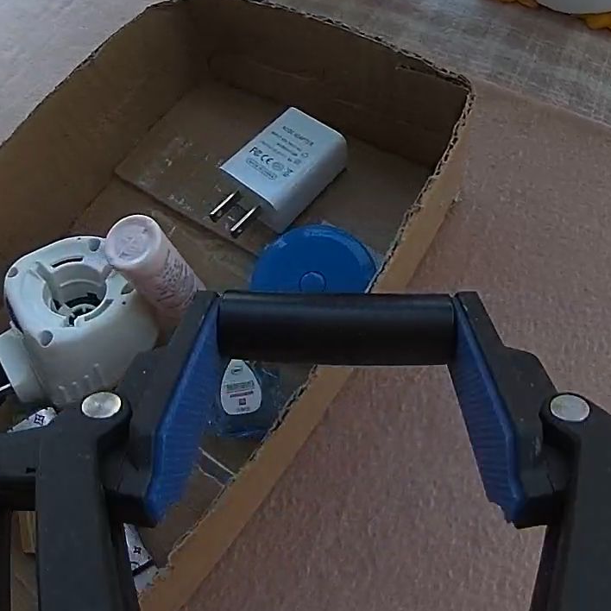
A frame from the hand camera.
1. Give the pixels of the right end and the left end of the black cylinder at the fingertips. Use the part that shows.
(456,331) and (213,324)
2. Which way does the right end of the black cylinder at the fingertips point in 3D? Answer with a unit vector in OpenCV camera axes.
x=1.00, y=0.04, z=-0.07
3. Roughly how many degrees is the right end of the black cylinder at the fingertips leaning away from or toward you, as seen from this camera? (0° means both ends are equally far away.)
toward me by 1 deg
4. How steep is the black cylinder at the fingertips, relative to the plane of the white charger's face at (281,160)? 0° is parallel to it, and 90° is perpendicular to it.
4 deg
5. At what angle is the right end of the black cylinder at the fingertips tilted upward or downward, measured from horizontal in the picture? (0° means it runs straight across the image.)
downward by 2 deg
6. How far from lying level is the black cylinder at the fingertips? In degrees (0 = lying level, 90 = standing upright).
5 deg
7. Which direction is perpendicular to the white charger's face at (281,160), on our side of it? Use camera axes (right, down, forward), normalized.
x=-0.11, y=-0.41, z=-0.91
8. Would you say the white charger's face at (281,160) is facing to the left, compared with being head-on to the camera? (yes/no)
yes
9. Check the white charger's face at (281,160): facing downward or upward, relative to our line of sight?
upward
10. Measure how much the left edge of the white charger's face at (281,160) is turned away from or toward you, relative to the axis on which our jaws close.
away from me by 4 deg
